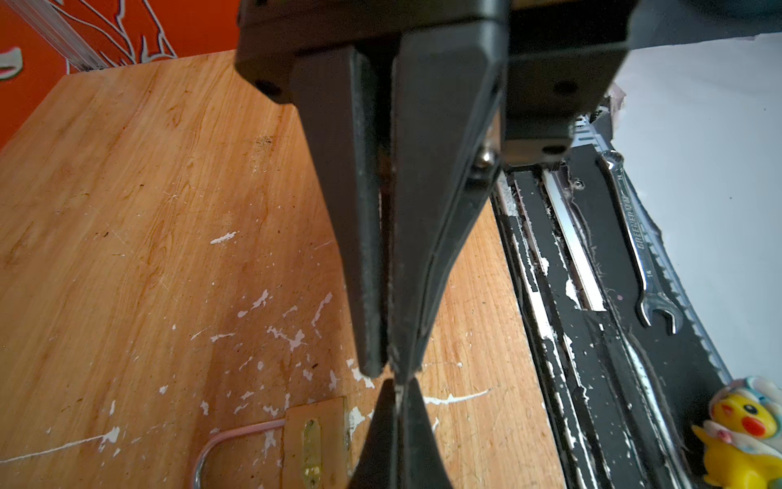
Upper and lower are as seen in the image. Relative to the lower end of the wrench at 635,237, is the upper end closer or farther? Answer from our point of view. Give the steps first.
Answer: Ends: upper 608,149; lower 664,334
Axis, lower to upper (right, down, forward): [0.14, -0.88, 0.45]
Result: farther
